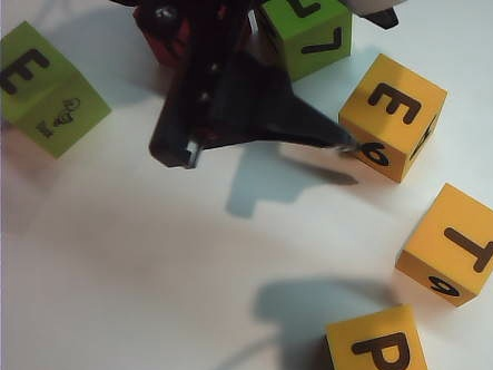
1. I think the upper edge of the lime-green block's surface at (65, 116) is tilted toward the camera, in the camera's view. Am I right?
yes
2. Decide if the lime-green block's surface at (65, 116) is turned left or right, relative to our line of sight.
right
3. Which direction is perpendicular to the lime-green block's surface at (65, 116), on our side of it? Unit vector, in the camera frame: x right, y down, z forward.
[0.65, 0.65, -0.39]
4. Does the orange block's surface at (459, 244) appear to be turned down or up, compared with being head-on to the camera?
up
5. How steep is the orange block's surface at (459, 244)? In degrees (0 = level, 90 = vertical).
0 degrees
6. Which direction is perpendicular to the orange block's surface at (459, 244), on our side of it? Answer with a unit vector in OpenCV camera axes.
[-0.17, -0.36, -0.92]
